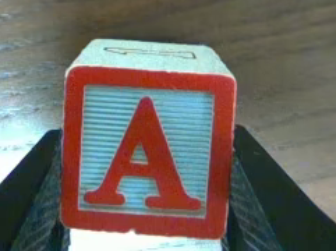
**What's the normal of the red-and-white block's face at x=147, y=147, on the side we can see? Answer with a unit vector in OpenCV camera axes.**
(0.06, 0.26, -0.96)

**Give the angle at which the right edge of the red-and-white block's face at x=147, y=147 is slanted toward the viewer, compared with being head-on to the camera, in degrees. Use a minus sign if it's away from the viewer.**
-1

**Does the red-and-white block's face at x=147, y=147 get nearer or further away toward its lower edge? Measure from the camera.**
further away

